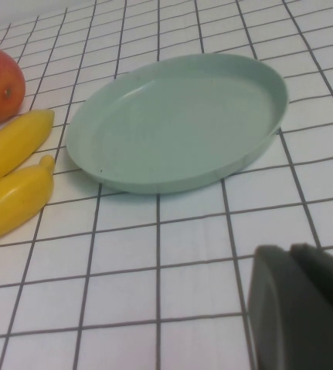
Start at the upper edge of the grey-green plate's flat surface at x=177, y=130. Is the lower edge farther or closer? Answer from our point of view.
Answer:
closer
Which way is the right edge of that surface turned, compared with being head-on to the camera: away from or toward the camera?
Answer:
toward the camera
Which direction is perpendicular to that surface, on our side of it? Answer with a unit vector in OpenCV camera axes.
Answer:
(-0.22, -0.71, -0.67)
